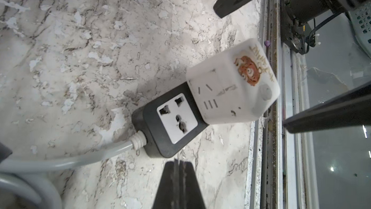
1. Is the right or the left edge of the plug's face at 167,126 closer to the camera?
The left edge
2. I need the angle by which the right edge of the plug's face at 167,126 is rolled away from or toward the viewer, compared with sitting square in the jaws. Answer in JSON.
{"direction": "away", "degrees": 30}
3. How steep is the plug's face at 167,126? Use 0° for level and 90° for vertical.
1 degree
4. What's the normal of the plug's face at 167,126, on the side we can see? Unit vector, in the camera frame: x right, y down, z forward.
x=0.54, y=-0.17, z=-0.82
